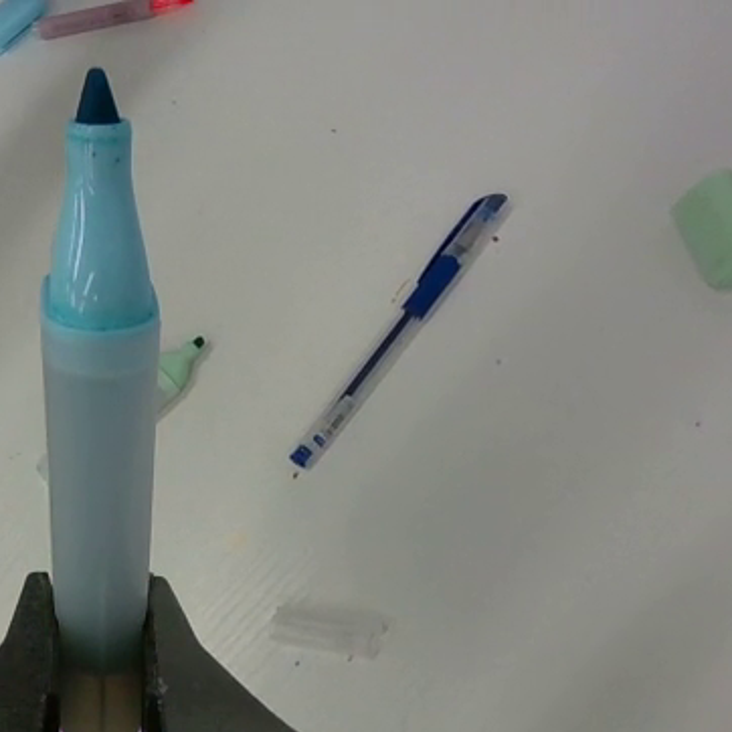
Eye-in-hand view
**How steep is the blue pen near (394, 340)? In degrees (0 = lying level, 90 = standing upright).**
1°

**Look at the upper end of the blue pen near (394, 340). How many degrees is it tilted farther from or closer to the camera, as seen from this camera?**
19° farther

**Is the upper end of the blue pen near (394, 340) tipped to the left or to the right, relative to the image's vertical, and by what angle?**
37° right

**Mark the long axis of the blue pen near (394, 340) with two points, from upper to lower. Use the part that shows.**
(503, 194) and (299, 468)

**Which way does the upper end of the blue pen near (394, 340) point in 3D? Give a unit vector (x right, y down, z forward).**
[0.56, -0.78, 0.28]

